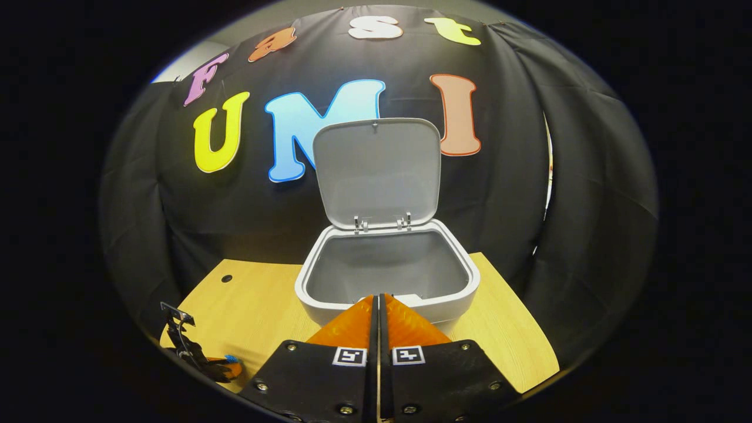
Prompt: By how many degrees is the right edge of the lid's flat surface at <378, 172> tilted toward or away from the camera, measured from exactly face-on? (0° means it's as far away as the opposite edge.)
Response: 0 degrees

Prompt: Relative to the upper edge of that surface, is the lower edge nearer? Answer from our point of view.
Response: No

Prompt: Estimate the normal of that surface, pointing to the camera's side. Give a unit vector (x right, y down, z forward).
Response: (-0.01, 0.47, -0.88)

